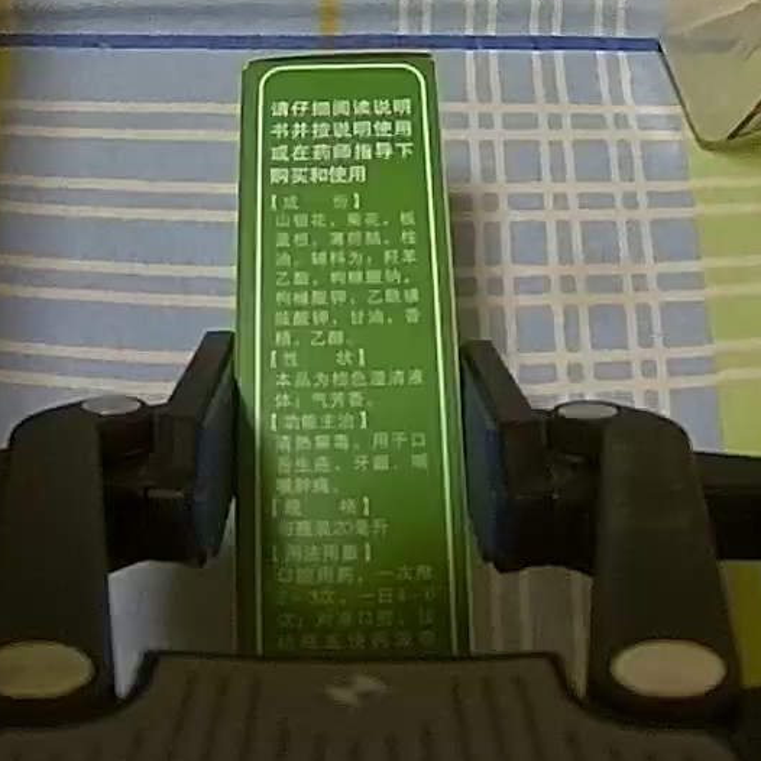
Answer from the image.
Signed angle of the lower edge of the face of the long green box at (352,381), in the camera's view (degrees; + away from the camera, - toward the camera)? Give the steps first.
Normal (right, down, forward): x=0.01, y=-0.26, z=-0.96
Result: -15
